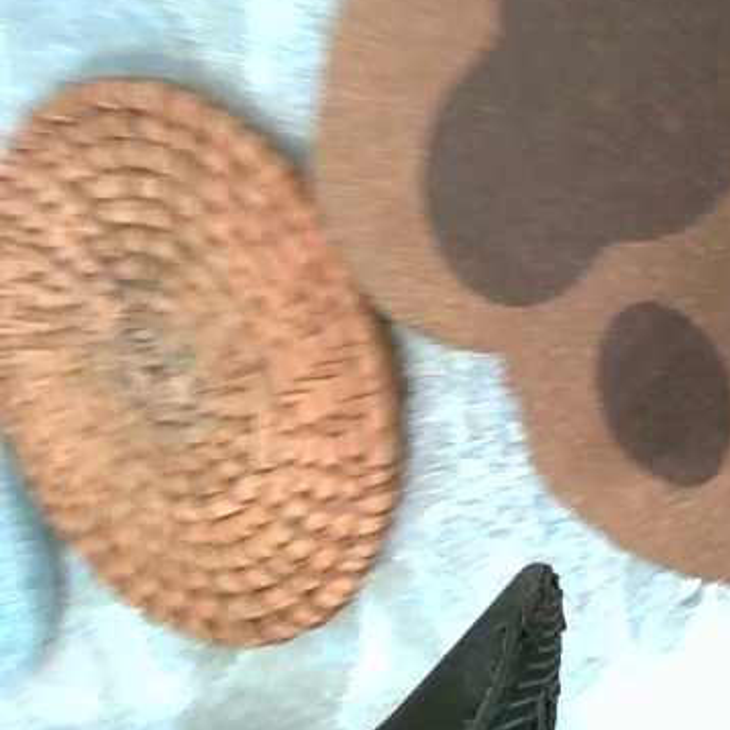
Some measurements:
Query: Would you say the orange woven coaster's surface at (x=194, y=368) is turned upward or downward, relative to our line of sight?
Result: Down
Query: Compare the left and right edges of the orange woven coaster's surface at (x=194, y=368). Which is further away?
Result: Left
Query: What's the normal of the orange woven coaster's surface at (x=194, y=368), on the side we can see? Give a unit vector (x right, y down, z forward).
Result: (-0.66, 0.27, -0.70)
